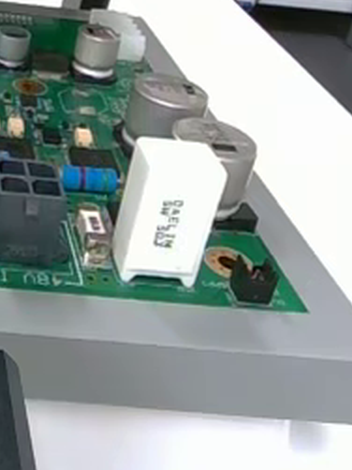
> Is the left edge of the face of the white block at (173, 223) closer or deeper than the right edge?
closer
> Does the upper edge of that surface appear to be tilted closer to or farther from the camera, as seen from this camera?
closer to the camera
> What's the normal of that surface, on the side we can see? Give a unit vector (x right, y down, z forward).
[0.23, 0.53, -0.81]
